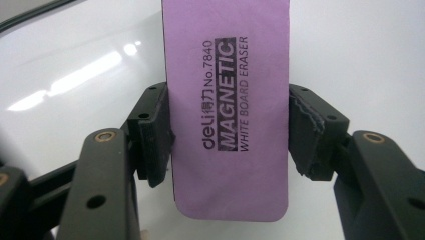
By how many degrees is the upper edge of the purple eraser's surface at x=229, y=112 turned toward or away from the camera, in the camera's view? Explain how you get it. Normal (right, down, forward): [-0.09, 0.18, -0.98]
Result: Toward the camera by 8 degrees
